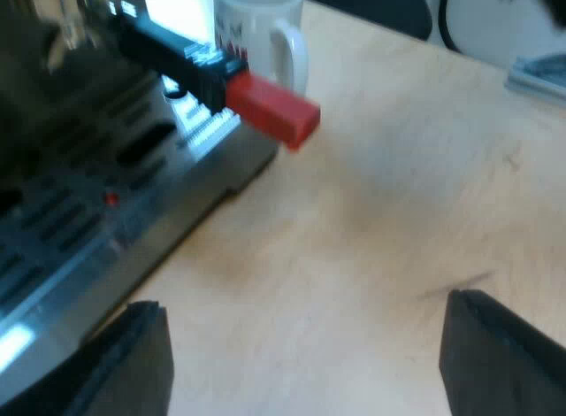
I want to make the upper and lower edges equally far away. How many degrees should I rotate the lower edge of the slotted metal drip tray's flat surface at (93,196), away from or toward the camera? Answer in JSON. {"turn": "away", "degrees": 44}
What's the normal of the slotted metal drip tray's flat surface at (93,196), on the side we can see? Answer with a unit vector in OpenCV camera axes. (0.08, -0.67, -0.74)
